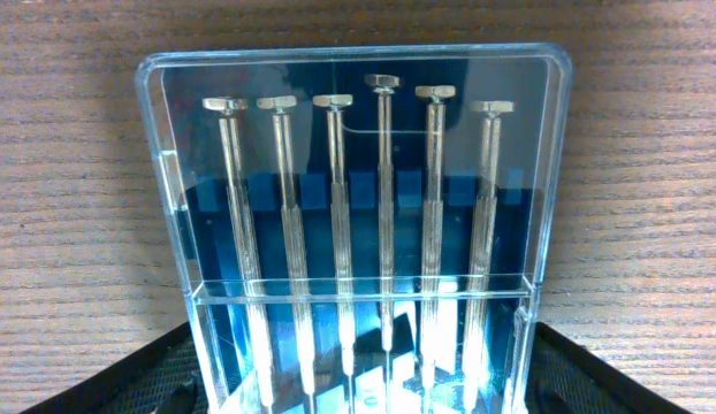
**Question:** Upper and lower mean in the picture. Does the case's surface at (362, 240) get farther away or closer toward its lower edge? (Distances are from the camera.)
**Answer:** farther away

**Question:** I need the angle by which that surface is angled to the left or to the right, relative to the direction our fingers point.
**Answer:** 0°

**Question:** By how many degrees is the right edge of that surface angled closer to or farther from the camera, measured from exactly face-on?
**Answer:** closer by 2°

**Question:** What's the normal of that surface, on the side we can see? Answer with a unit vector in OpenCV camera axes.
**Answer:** x=-0.04, y=0.26, z=-0.97

